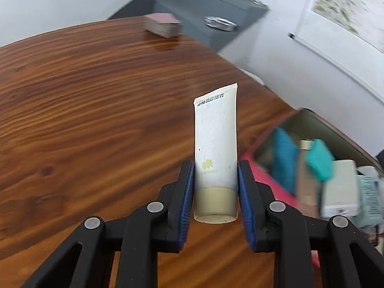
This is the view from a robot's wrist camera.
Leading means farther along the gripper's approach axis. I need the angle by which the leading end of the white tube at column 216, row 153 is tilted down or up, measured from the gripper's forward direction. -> 43 deg up
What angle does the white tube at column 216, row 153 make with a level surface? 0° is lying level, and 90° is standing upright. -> 18 deg
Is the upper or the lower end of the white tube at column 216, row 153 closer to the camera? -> lower
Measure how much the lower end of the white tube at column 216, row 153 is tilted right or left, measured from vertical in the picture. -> 1 deg left
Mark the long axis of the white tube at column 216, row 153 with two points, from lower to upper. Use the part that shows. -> column 214, row 224 and column 217, row 82
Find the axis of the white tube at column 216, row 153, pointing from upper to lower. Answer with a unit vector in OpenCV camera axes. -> (-0.07, 0.92, -0.39)
